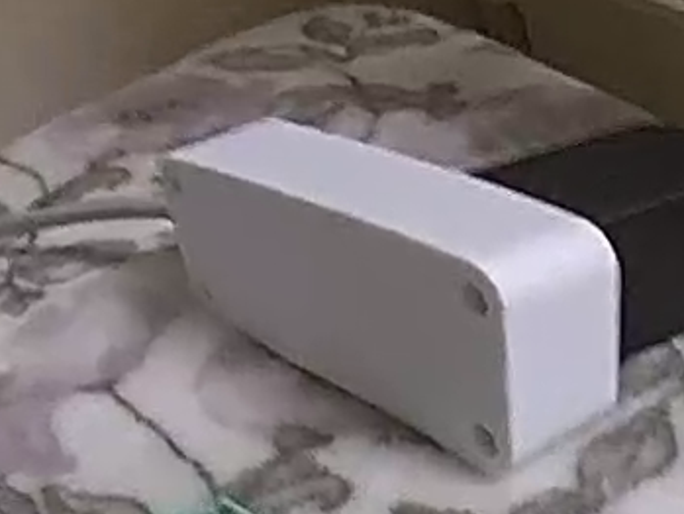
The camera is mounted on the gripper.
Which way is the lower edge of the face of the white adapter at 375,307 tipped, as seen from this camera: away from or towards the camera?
away
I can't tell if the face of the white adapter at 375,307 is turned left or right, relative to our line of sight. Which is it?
left
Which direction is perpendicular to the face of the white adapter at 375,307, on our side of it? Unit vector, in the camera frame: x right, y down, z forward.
x=-0.79, y=0.35, z=-0.51
